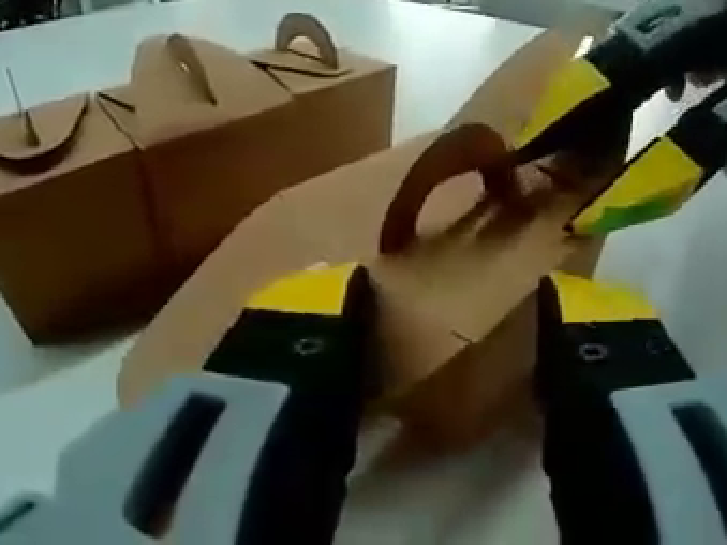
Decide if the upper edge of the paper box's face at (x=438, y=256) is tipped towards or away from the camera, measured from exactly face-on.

Away from the camera

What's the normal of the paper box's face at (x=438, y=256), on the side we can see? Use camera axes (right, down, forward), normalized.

[-0.04, -0.69, -0.72]

